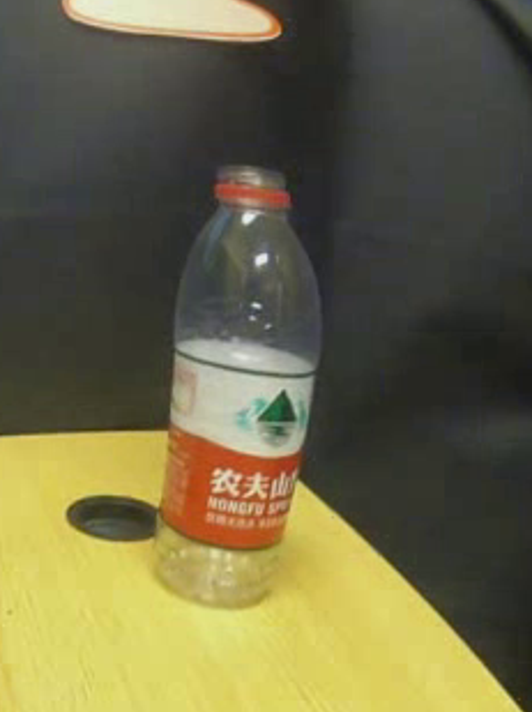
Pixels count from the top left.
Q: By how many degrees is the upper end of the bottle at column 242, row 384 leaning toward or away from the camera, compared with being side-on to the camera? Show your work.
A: Ends: upper column 249, row 167; lower column 205, row 604
Axis, lower to upper (right, down, forward): [0.14, -0.99, -0.06]
Result: Toward by 7 deg.
